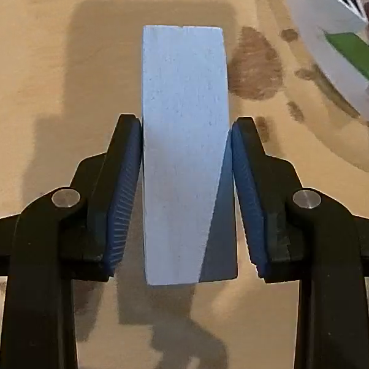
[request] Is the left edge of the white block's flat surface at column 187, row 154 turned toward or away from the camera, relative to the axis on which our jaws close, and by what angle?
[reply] toward by 8 degrees
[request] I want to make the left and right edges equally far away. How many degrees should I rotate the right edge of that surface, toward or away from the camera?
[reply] turn it toward the camera by 9 degrees
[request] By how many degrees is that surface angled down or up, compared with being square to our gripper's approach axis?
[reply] up by 40 degrees
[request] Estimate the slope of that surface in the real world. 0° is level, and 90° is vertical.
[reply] 5 degrees
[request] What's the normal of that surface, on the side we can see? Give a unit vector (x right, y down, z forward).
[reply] x=0.15, y=-0.02, z=-0.99
